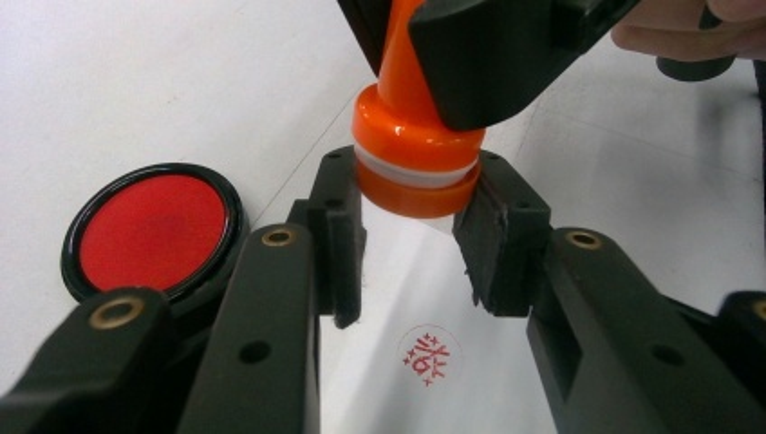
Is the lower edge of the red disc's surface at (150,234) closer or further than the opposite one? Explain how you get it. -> Normal (right, down, forward): [0.01, -0.53, -0.85]
Result: Closer.
